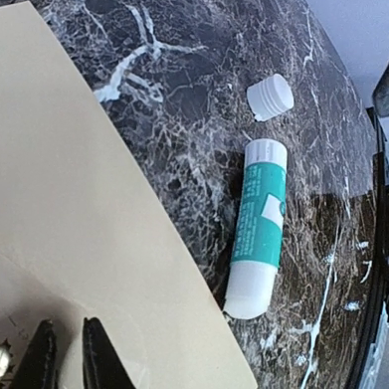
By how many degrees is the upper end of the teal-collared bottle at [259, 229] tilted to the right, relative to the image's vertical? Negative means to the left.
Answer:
6
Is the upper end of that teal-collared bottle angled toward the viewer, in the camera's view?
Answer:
nope
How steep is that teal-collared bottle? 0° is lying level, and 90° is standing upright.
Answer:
1°
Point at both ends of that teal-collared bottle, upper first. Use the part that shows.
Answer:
[263, 139] and [246, 319]
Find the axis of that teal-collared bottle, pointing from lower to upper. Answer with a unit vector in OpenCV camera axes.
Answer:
x=0.14, y=-0.91, z=0.39
